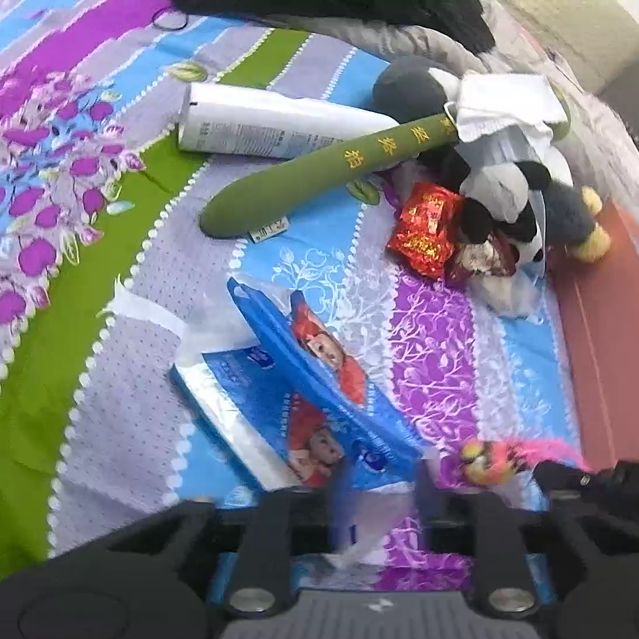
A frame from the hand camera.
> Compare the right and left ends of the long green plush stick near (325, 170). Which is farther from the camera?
The right end.
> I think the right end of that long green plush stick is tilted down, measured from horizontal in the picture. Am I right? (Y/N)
N
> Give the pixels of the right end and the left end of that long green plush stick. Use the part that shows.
(453, 123) and (201, 229)
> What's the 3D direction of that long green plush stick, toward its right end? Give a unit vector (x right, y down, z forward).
[0.79, -0.51, 0.34]
